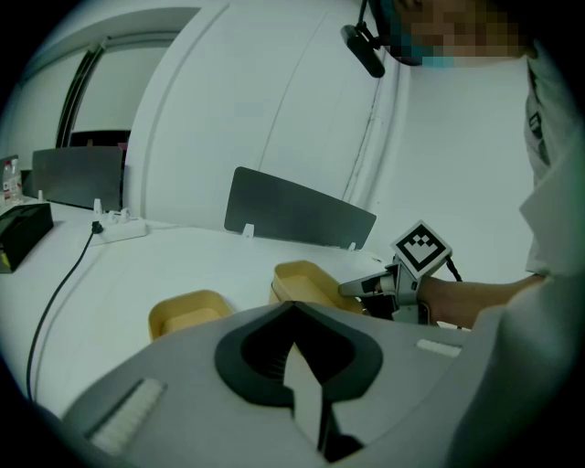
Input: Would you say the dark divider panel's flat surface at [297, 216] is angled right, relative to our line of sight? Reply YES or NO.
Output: YES
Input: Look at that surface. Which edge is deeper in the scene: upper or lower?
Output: Lower.
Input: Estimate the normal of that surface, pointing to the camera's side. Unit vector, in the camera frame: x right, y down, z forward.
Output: x=0.35, y=0.43, z=-0.83
